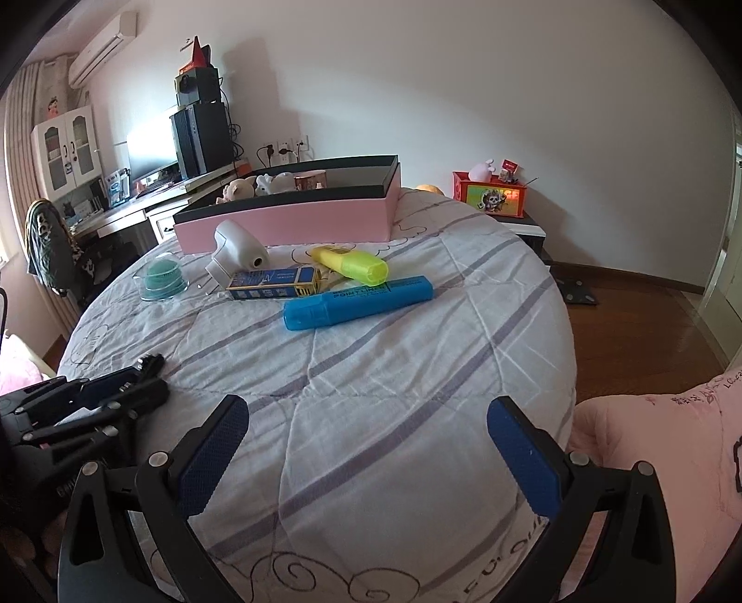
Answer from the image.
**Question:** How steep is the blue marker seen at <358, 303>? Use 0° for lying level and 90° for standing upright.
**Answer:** 1 deg

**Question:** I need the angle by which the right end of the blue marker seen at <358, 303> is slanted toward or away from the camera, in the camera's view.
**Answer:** 8 deg away from the camera

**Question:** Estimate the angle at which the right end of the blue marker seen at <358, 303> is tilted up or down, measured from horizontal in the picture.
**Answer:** 13 deg up

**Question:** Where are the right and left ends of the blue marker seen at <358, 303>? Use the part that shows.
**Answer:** <432, 286> and <284, 320>

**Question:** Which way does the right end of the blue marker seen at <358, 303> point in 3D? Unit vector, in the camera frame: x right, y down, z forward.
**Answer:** (0.96, -0.22, 0.17)

